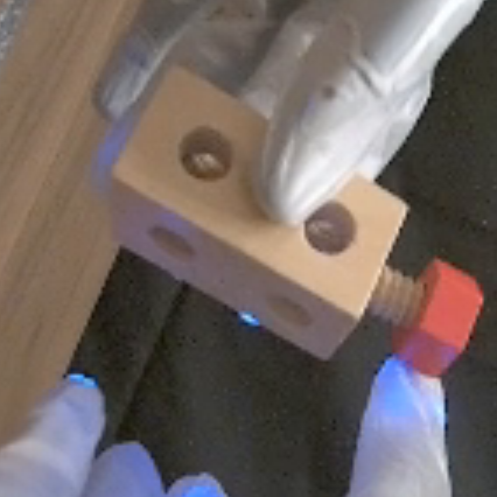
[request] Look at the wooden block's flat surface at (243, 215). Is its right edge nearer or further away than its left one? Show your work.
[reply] Normal (right, down, forward): x=0.15, y=-0.35, z=-0.92
Result: Further away
